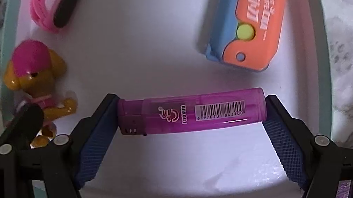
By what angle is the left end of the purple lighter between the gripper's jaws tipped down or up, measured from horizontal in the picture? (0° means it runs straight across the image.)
6 degrees down
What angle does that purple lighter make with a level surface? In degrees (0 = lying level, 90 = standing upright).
5 degrees
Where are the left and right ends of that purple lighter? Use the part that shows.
<117, 119> and <265, 102>
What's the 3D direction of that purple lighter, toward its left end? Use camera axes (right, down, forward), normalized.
(-0.99, 0.10, 0.05)
